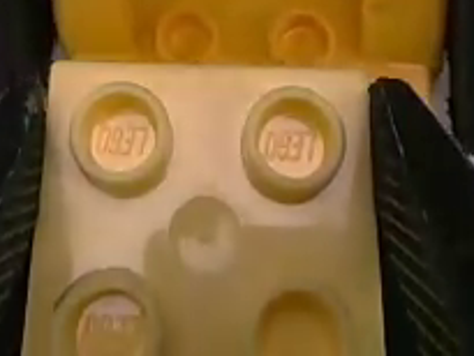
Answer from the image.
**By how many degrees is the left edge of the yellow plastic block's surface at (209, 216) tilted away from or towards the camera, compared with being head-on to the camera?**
4° away.

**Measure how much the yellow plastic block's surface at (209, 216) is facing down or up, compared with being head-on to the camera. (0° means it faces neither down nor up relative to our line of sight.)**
6° up.

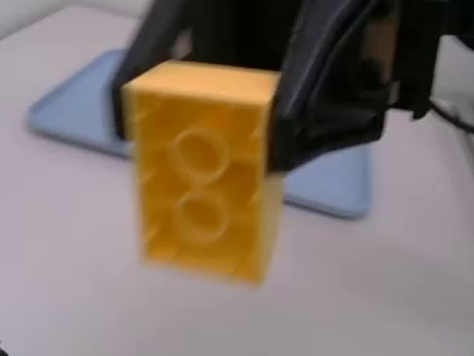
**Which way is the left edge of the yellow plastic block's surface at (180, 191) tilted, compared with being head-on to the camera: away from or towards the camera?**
Away.

